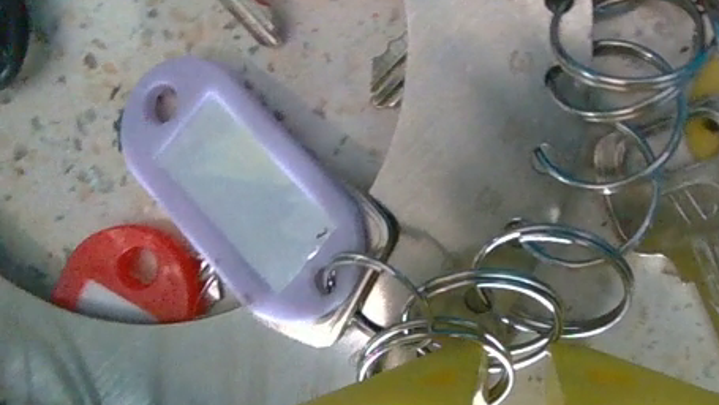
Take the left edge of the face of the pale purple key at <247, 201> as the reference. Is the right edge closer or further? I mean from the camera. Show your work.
Normal (right, down, forward): [-0.34, 0.02, -0.94]
Result: closer
